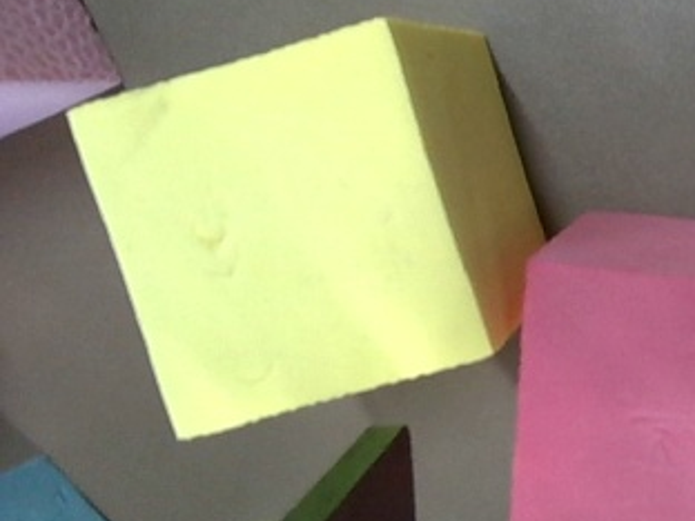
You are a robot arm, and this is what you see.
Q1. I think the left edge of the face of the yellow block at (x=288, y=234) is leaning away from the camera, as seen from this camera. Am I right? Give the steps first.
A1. Normal (right, down, forward): [-0.40, 0.20, -0.89]
Result: Yes.

